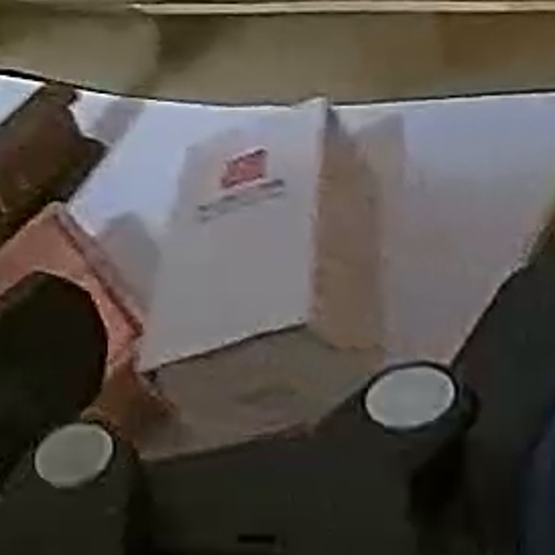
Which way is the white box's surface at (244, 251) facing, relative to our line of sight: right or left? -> left
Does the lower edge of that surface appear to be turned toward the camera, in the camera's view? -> yes
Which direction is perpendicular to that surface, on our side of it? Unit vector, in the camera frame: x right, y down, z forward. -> (-0.45, -0.69, -0.56)
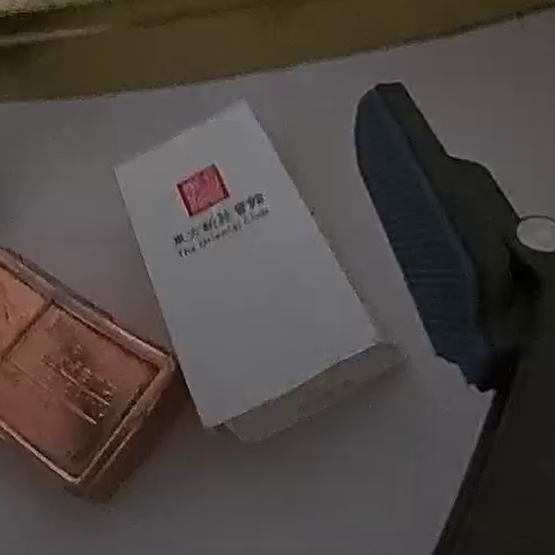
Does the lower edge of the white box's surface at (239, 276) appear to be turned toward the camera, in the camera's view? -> yes
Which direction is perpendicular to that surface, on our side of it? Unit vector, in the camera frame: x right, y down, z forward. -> (-0.24, -0.34, -0.91)
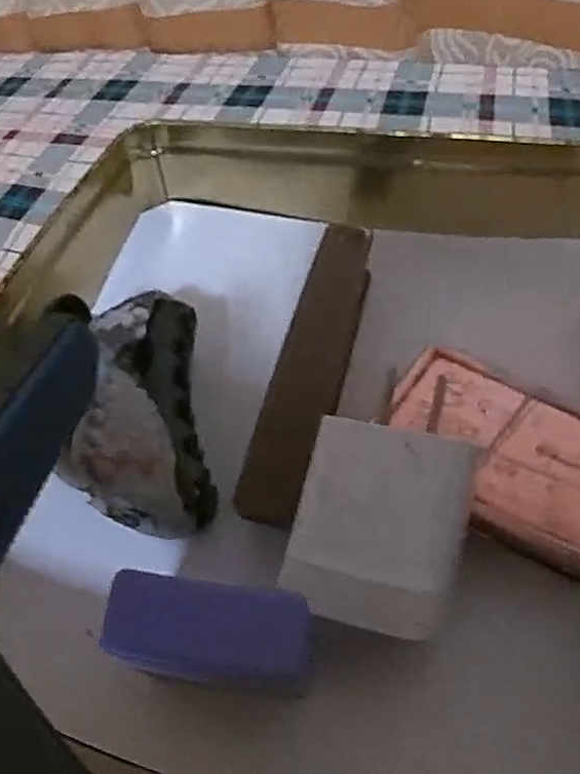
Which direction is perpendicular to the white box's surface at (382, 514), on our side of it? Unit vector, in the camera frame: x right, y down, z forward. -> (-0.27, -0.34, -0.90)
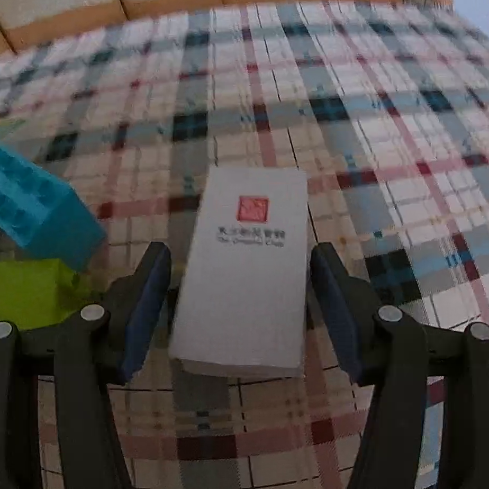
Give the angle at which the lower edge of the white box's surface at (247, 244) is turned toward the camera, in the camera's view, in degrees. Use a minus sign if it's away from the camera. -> 26
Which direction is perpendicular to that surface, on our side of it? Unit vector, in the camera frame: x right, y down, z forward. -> (0.00, -0.44, -0.90)
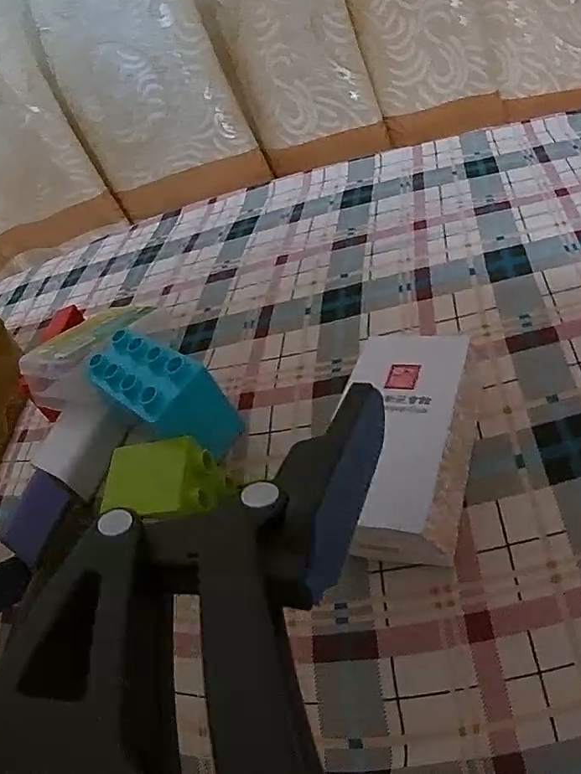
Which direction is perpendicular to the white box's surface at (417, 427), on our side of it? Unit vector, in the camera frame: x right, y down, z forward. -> (-0.39, -0.62, -0.67)
